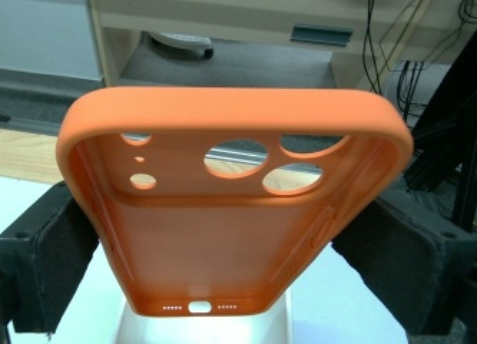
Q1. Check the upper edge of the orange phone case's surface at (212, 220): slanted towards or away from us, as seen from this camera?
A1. Towards.

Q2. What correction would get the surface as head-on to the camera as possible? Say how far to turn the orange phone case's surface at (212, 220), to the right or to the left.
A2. Turn it 5° left.

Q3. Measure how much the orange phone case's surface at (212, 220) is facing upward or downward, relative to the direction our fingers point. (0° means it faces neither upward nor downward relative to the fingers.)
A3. 31° down.

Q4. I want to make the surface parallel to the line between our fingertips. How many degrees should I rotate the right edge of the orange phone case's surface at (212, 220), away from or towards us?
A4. 0°.

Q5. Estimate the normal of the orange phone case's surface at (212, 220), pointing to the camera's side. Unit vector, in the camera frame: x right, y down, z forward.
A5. [0.11, 0.76, -0.64]

